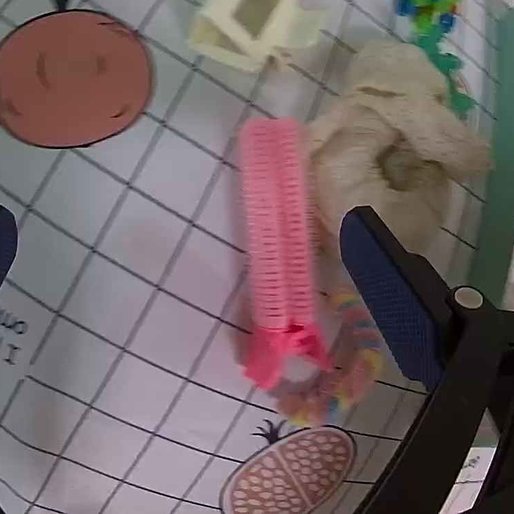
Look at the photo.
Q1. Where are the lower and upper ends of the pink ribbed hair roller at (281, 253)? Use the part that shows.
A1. (287, 389) and (268, 115)

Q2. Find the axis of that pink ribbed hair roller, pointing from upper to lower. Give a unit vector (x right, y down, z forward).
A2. x=0.08, y=0.99, z=0.10

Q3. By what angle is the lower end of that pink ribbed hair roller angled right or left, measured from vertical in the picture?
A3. Right by 4°.

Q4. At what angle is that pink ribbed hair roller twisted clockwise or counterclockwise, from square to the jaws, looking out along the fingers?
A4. Counterclockwise by 4°.

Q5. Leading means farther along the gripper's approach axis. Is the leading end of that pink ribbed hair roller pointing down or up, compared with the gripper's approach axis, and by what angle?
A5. Up by 57°.

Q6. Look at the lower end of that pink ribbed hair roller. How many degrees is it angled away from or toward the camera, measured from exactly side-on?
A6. Away by 6°.

